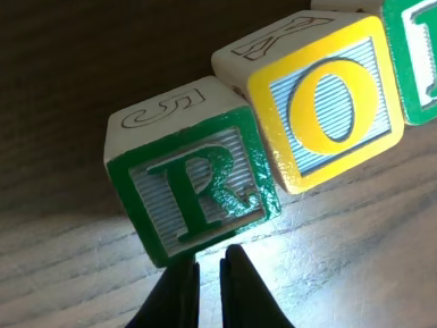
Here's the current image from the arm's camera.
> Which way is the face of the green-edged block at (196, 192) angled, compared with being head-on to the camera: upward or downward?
downward
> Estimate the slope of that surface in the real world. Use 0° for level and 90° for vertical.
6 degrees
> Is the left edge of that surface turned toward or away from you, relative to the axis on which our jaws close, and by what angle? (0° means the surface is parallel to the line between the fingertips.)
9 degrees toward me
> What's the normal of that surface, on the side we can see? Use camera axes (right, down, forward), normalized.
x=0.18, y=0.33, z=-0.93
